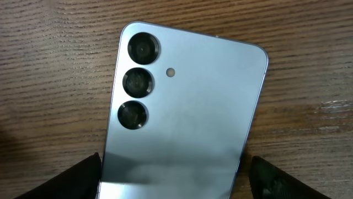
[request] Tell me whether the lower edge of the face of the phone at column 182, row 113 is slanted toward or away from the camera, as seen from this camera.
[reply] away from the camera
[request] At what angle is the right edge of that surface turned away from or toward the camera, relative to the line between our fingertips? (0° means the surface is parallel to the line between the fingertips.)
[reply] 0°
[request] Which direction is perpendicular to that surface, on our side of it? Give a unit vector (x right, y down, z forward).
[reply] (0.00, 0.16, -0.99)
